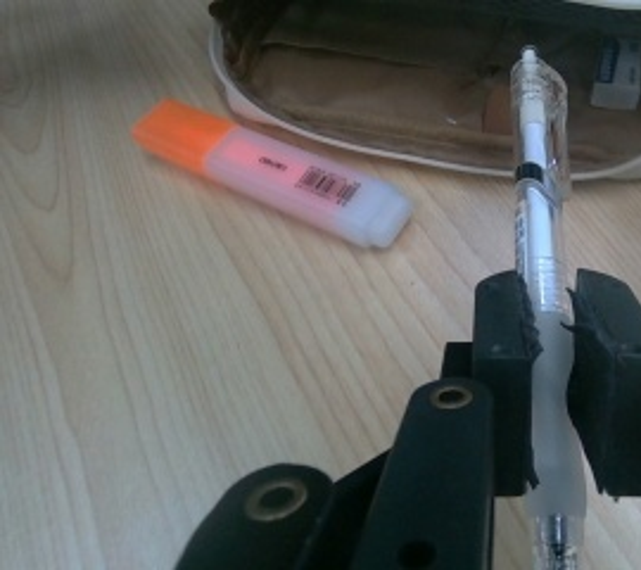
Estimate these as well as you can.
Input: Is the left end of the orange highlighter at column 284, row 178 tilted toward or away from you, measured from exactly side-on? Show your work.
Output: Ends: left column 138, row 116; right column 403, row 228
Axis, right to left (right, down, forward): (-0.74, -0.38, 0.55)
Result: Away
